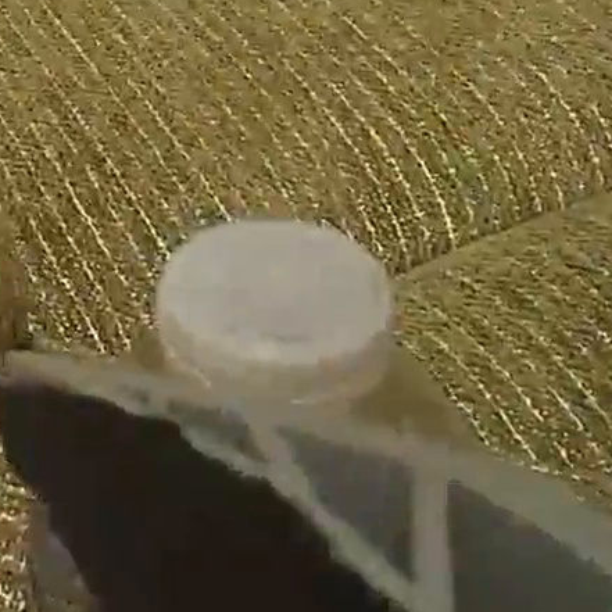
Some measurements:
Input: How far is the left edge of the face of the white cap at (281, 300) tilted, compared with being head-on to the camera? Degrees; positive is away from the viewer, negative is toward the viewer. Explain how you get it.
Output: Normal (right, down, forward): x=0.07, y=-0.72, z=-0.69
Result: -5
